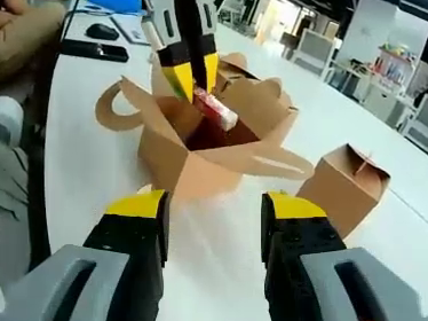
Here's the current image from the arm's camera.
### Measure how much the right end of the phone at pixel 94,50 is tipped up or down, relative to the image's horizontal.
8 degrees down

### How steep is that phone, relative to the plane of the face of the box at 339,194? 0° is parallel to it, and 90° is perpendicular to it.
80 degrees

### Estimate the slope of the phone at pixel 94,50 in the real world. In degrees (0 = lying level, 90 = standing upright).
1 degree

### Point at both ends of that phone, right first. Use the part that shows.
128,55 and 60,46

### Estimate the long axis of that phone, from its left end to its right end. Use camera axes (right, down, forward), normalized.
[0.85, -0.07, 0.52]

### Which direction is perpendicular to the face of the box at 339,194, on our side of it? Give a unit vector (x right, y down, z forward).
[-0.76, 0.16, -0.63]

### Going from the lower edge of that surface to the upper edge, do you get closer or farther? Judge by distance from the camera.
closer

